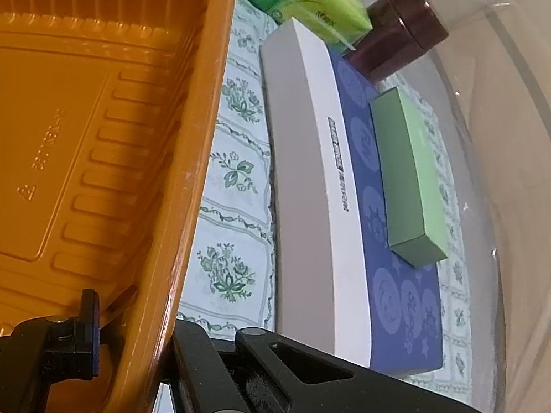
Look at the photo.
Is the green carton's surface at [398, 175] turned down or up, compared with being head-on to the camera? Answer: up
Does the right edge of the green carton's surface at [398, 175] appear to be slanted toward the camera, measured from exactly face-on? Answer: yes
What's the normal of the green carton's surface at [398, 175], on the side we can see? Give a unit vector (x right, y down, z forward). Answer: [-0.63, -0.39, -0.67]
